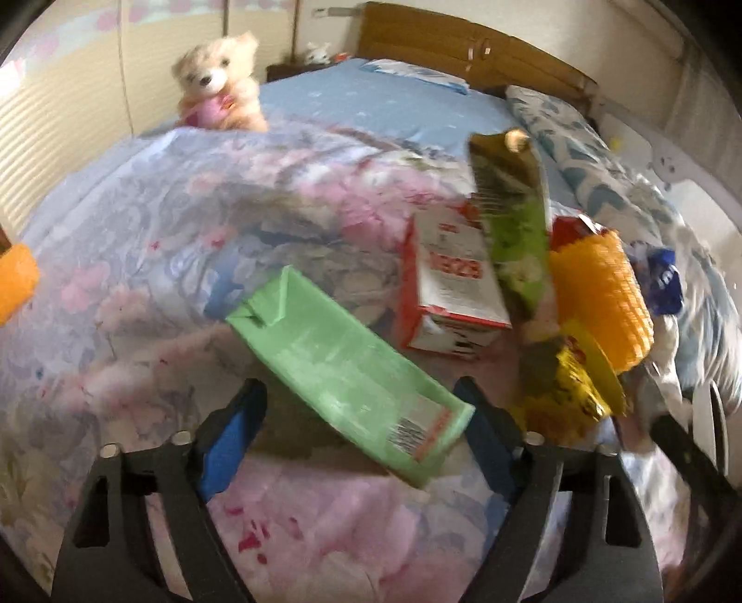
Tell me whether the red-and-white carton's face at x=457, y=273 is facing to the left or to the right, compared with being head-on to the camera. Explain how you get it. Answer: Normal (right, down, forward): (0.16, -0.67, -0.73)
Result: to the right
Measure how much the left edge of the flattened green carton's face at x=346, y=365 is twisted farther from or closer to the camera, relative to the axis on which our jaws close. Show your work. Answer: Normal (right, down, forward): (0.17, -0.48, -0.86)
Line between the fingertips: (1.00, 0.01, 0.06)
Result: 7° closer to the camera
